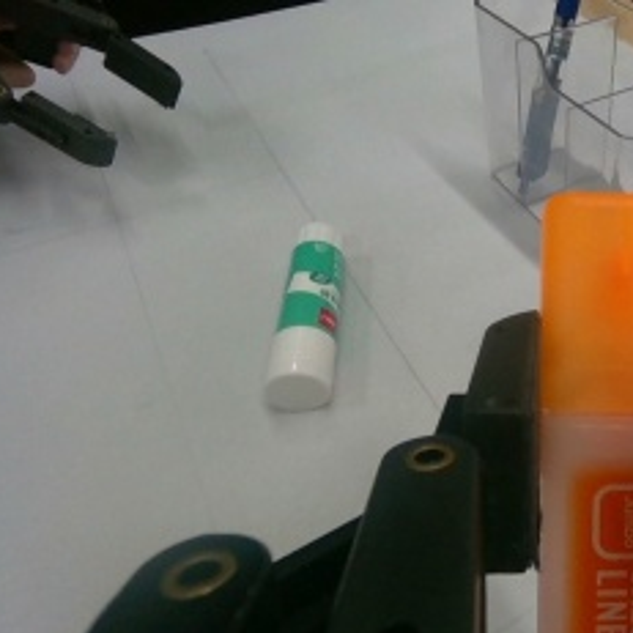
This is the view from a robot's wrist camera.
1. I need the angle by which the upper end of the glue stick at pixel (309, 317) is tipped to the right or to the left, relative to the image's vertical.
7° right
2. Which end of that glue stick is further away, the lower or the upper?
upper
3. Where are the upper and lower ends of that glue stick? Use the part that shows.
(321, 224) and (297, 410)
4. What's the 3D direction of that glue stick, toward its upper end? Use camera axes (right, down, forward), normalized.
[0.09, -0.74, 0.66]
